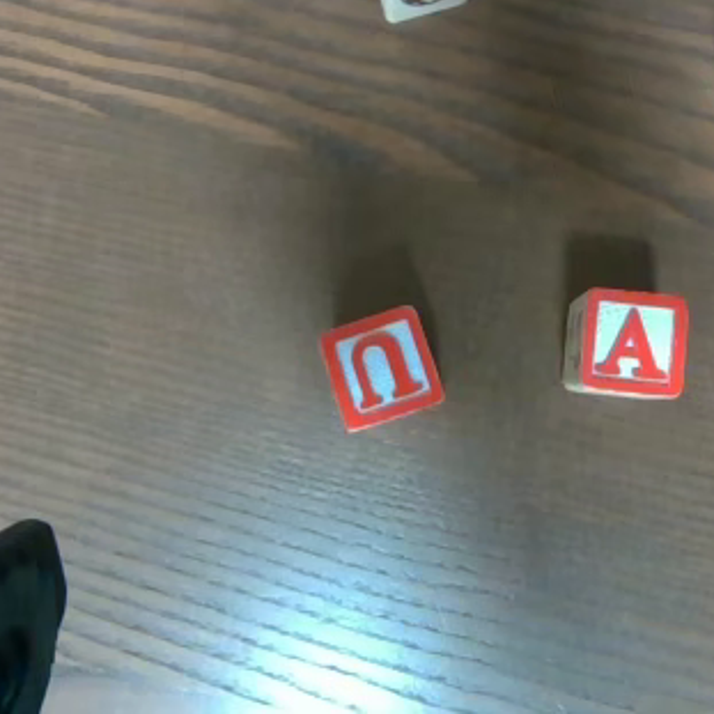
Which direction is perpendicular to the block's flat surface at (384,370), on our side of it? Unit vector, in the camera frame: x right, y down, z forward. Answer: x=-0.07, y=-0.03, z=-1.00
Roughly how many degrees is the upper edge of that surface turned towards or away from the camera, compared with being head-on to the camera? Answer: 1 degree away
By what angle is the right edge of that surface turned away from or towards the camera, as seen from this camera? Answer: 2 degrees towards
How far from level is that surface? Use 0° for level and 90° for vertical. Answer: 2 degrees
